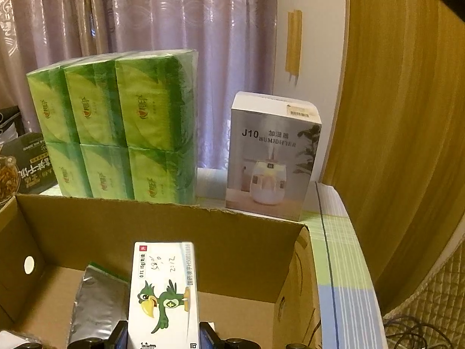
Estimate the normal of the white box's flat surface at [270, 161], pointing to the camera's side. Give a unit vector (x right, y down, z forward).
(-0.14, 0.46, -0.88)
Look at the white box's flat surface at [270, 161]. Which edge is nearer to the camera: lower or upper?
Upper
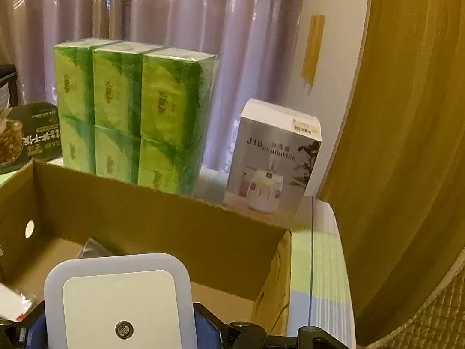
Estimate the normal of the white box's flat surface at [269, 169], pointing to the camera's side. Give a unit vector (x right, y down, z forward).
(-0.20, 0.42, -0.89)
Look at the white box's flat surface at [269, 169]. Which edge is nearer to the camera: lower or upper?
Upper
